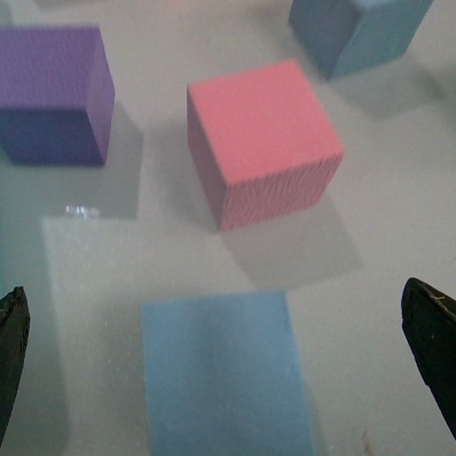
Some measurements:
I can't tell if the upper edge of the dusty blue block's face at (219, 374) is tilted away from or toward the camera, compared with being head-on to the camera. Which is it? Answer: Away from the camera
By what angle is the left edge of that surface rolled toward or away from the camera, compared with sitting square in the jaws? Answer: Away from the camera by 5 deg
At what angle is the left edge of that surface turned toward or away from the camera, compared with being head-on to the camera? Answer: Toward the camera by 3 deg
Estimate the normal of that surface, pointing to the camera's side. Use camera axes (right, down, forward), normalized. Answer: (0.06, -0.44, -0.90)
